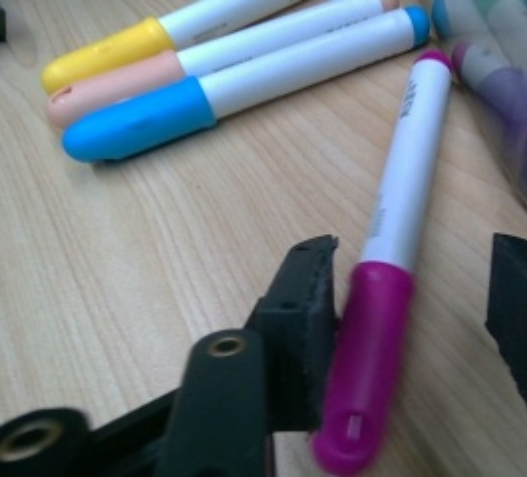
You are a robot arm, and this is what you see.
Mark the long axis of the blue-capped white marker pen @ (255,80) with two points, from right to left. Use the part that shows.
(427,18) and (66,150)

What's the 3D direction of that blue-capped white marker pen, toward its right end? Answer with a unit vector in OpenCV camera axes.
x=0.90, y=-0.43, z=0.00

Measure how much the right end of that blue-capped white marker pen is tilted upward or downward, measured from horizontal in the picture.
Up by 20 deg

